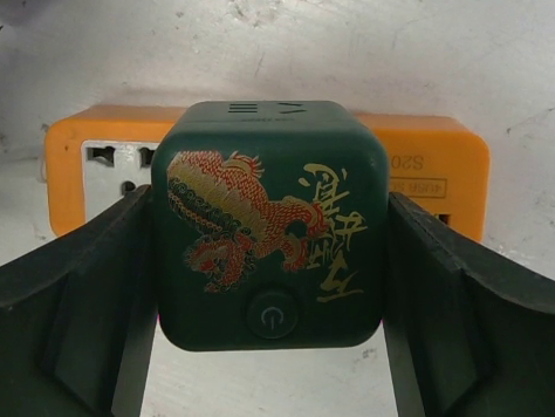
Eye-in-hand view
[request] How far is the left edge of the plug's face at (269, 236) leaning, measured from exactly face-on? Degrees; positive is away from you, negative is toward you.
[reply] -1
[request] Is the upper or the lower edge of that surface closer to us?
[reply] Upper.
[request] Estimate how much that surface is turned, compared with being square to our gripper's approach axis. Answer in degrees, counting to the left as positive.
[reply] -2
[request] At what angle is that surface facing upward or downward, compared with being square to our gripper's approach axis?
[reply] Up by 40°.
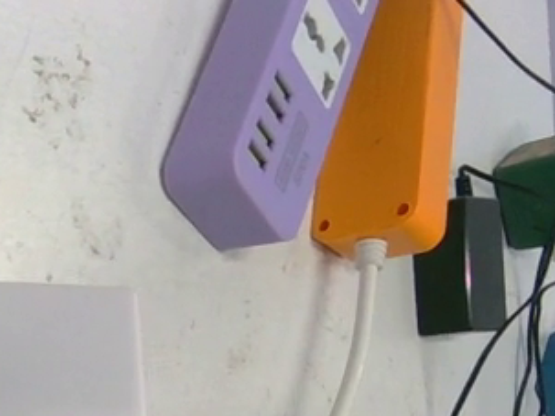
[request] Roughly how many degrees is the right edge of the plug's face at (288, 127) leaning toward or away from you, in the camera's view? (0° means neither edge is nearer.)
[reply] Away by 59°.
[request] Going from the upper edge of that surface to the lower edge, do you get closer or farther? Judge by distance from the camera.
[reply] Closer.
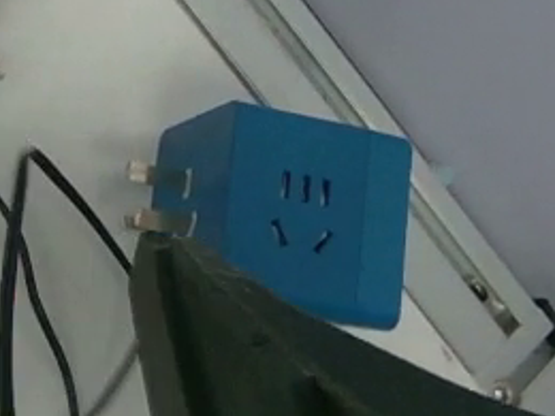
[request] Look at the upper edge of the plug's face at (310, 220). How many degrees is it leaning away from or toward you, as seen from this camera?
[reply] Away by 6°.
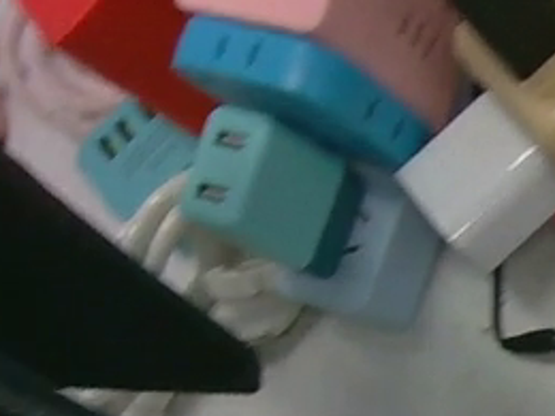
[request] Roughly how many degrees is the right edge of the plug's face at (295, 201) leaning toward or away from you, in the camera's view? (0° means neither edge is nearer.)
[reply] Away by 41°.
